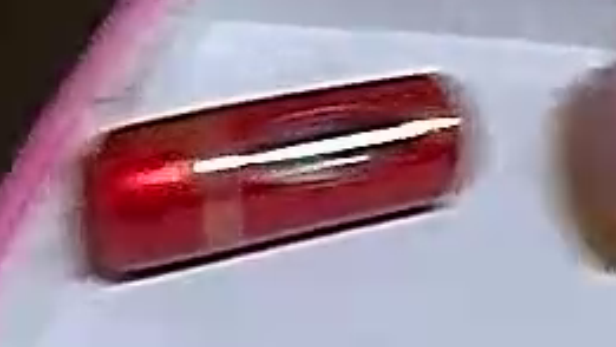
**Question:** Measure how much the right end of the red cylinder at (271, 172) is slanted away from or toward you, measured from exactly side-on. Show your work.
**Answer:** Ends: right (472, 132); left (72, 219)
Axis, left to right (right, down, forward): x=0.96, y=-0.18, z=0.23
Result: away by 12°

